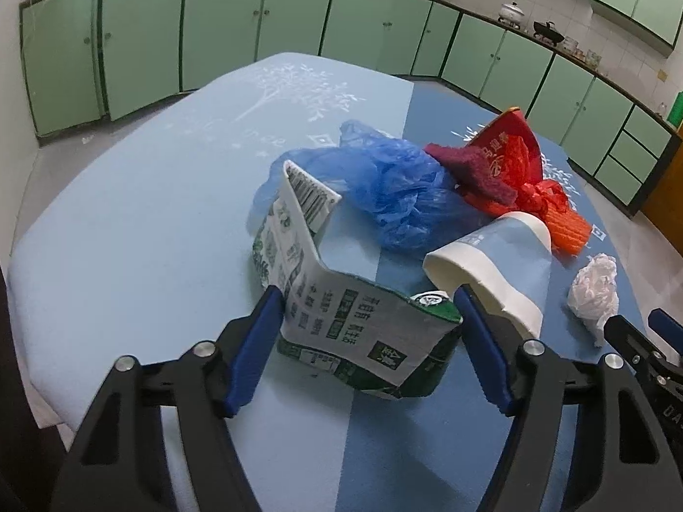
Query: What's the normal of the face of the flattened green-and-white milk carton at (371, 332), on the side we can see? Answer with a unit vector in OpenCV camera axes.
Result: (-0.28, 0.47, -0.84)
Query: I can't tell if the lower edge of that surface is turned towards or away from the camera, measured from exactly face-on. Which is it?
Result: away from the camera
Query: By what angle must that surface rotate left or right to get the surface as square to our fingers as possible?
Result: turn it right by 12°
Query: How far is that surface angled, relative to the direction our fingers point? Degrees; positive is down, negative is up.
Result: 5
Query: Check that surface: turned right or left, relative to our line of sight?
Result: left
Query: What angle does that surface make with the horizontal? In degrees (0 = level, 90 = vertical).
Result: 73°
